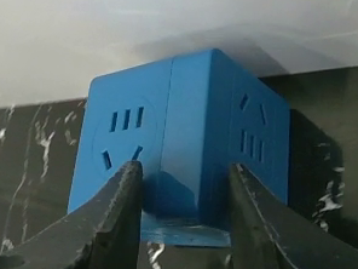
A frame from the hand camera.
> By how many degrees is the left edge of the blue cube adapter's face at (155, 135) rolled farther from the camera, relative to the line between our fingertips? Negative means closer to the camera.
35
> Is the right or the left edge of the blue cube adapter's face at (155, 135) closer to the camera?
the right edge
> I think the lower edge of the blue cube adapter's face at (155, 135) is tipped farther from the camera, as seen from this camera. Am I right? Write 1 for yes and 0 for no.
0
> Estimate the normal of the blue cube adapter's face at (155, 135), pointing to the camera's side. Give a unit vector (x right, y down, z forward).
x=-0.60, y=-0.30, z=-0.74
